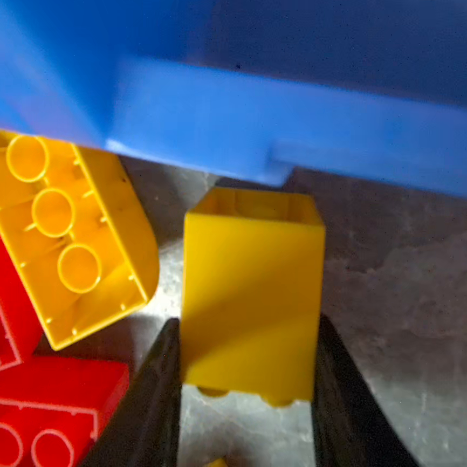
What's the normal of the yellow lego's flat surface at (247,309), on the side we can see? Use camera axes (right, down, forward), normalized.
x=-0.11, y=0.32, z=-0.94
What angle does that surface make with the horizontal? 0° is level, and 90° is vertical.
3°
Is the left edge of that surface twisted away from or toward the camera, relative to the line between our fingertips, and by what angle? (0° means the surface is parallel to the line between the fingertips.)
5° away from the camera
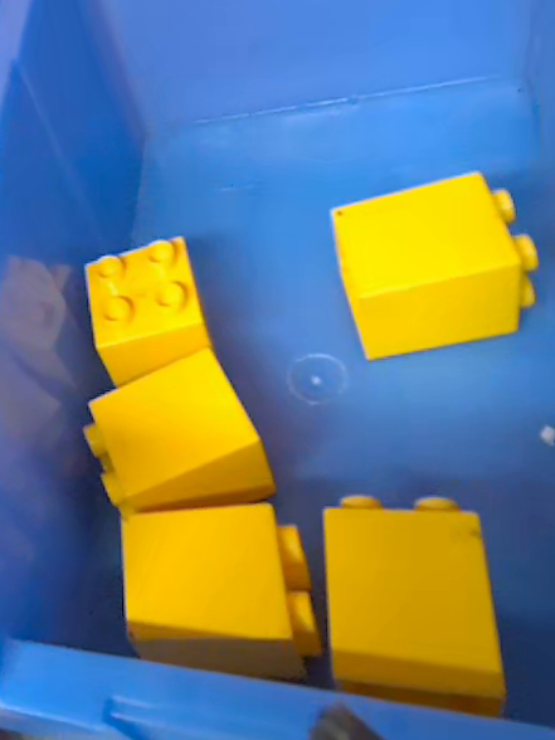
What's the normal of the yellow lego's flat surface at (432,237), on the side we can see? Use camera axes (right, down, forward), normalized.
x=-0.10, y=-0.47, z=-0.88
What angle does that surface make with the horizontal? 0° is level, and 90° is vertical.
2°
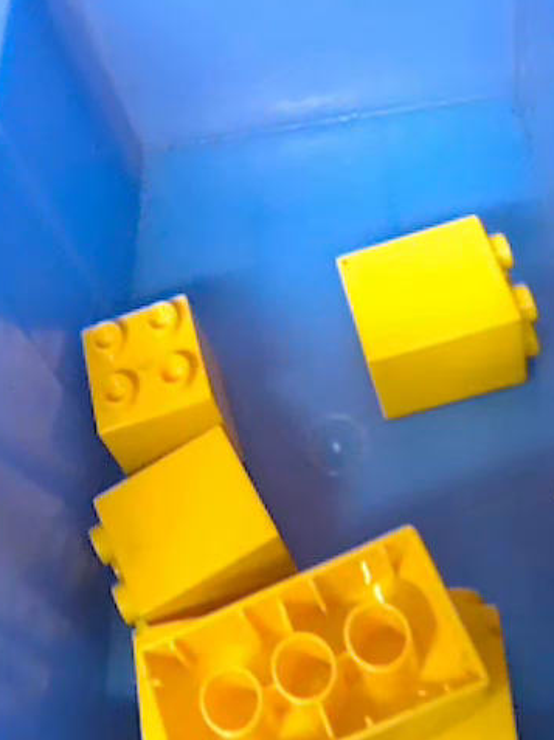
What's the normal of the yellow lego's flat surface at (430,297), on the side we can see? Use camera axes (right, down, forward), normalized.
x=-0.18, y=-0.39, z=-0.90
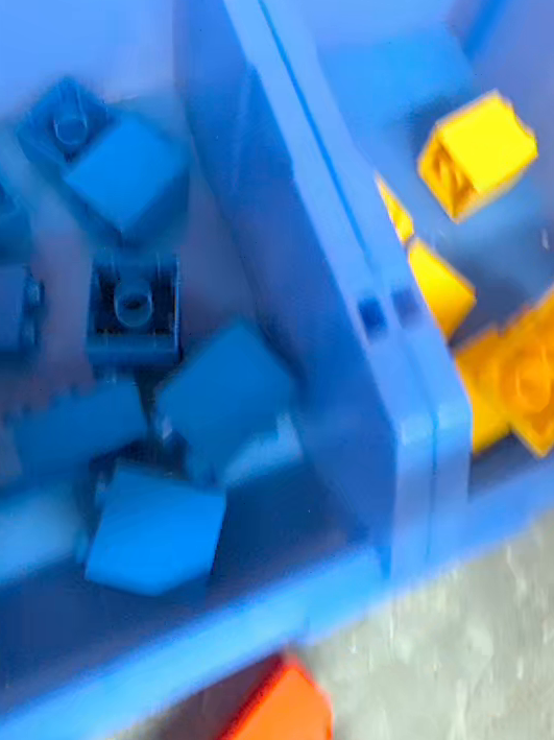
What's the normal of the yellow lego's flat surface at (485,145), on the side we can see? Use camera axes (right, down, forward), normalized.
x=0.12, y=-0.20, z=-0.97
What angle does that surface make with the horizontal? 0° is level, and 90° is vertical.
3°
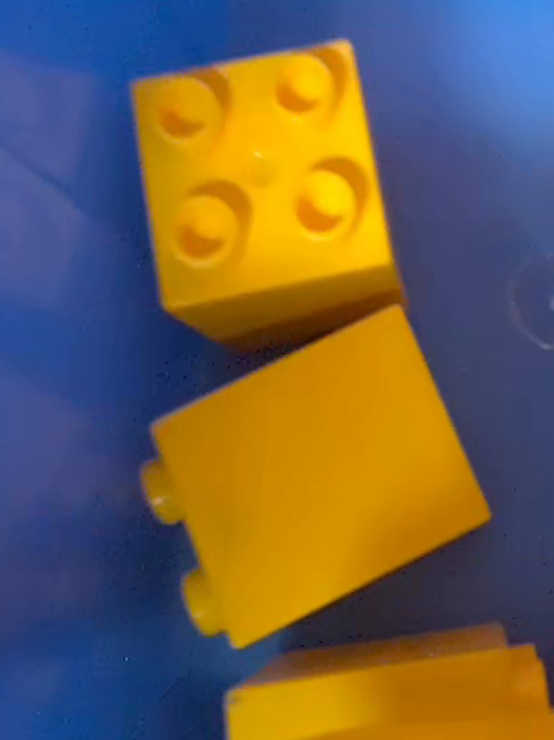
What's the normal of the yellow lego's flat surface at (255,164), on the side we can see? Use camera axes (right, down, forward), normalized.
x=-0.14, y=0.00, z=-0.99
